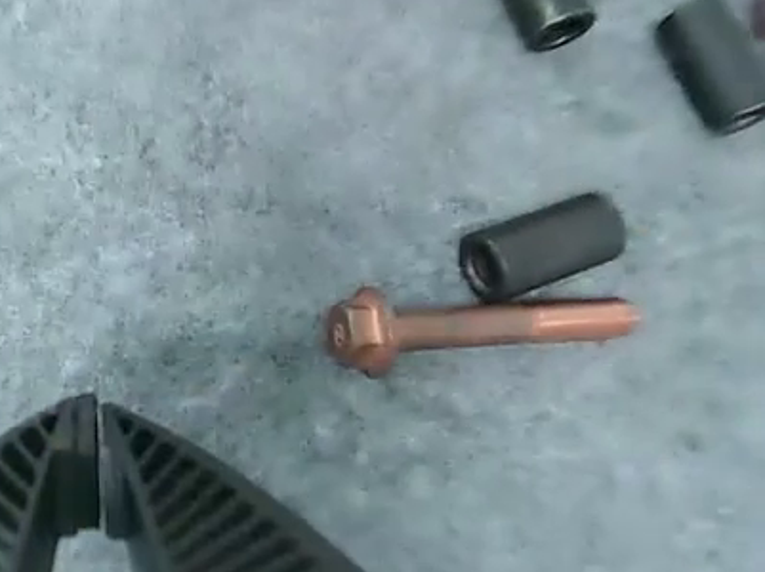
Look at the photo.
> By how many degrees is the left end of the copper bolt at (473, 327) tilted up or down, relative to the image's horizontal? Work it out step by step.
Ends: left (326, 336); right (638, 318)
Result: Down by 3 degrees.
